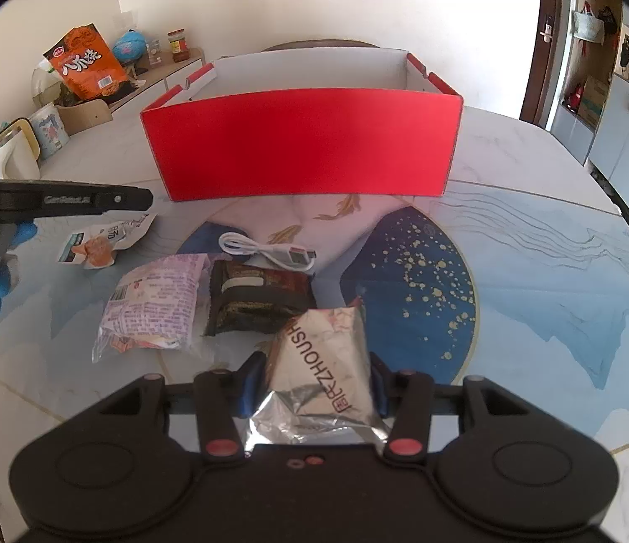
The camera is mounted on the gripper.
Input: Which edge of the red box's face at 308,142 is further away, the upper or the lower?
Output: the lower edge
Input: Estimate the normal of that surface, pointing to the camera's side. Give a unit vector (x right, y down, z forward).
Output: (-0.04, 0.80, -0.60)
